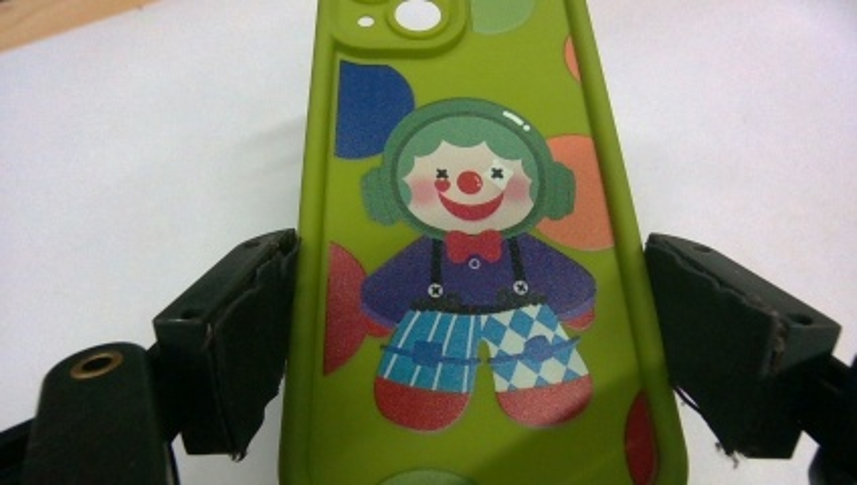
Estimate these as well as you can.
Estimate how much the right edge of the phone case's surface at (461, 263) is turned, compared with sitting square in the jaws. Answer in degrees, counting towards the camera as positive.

-2

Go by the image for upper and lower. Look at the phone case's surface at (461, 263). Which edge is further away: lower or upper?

Upper.

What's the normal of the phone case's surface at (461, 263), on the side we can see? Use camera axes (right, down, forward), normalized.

(0.03, -0.36, -0.93)

